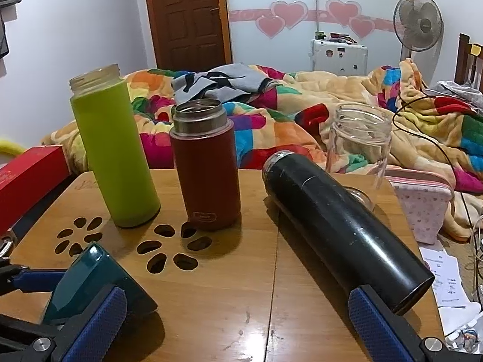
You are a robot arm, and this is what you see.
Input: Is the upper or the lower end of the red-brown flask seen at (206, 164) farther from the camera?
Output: The lower end.
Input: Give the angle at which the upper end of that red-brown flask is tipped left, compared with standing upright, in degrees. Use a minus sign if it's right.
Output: 2
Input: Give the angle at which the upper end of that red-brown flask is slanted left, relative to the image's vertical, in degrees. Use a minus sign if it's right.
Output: 10
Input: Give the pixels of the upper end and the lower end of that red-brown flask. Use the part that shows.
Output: (194, 100) and (218, 229)
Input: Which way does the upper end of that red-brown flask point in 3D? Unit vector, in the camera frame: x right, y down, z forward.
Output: [-0.10, -0.86, -0.50]
